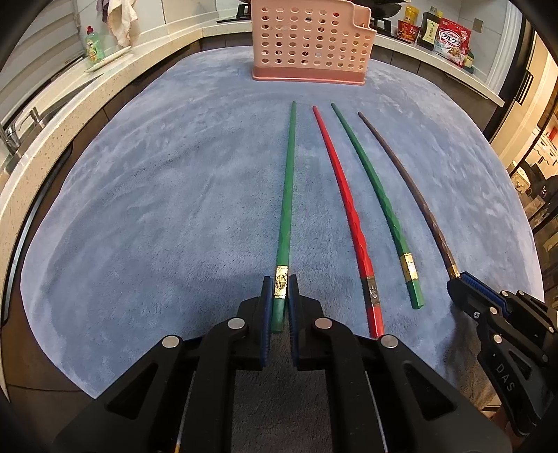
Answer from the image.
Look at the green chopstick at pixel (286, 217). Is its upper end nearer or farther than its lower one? farther
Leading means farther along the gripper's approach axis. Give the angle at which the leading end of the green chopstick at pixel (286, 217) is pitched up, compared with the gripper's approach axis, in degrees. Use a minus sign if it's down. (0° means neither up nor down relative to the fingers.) 45
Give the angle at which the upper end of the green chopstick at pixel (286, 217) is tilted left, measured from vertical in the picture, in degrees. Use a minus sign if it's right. -4
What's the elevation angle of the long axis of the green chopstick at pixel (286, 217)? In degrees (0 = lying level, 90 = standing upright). 1 degree
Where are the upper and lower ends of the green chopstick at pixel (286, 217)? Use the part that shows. (294, 101) and (276, 333)
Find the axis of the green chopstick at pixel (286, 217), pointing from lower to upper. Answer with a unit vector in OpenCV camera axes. (0.08, -0.86, 0.50)
